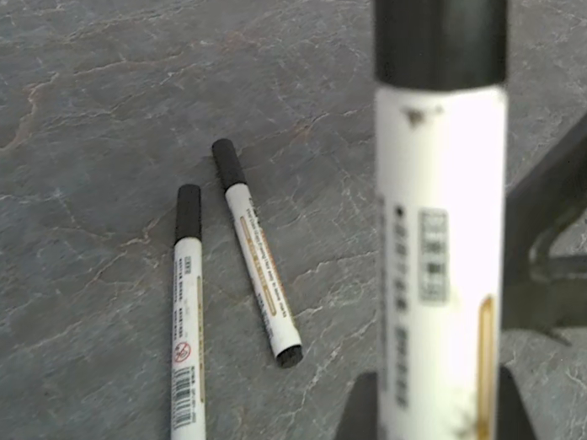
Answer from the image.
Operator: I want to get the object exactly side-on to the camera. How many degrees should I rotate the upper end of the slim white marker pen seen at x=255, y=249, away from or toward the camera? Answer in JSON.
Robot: {"turn": "toward", "degrees": 28}
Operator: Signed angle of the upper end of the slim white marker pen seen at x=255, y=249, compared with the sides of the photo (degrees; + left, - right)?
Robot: 18
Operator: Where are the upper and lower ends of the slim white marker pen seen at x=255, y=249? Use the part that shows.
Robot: x=219, y=140 and x=293, y=365
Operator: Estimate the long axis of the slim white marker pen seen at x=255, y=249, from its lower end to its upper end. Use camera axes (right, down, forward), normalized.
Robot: [-0.35, -0.81, 0.48]
